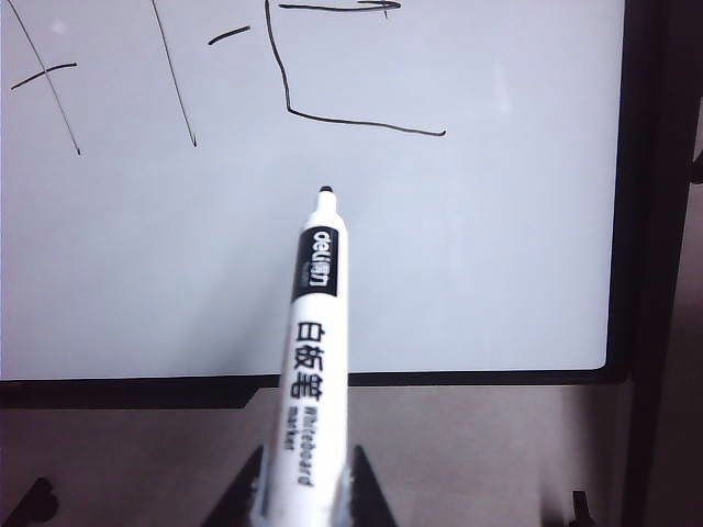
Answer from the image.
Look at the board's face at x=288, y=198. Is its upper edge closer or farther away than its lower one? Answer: Closer.
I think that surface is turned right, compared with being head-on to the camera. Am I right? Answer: No.
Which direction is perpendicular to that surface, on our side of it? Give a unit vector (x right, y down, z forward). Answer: x=-0.18, y=0.56, z=-0.81
